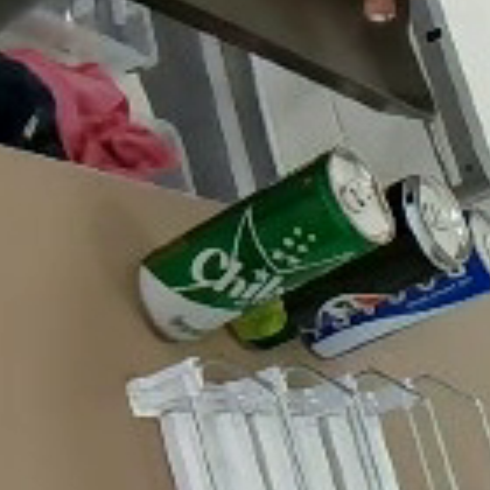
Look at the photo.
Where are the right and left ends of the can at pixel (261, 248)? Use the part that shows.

(378, 189) and (146, 309)

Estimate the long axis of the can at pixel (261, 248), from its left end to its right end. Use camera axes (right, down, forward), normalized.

(0.77, -0.40, -0.49)

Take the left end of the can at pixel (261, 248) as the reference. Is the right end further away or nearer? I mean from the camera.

Nearer

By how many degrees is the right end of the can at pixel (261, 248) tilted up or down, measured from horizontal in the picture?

27 degrees up

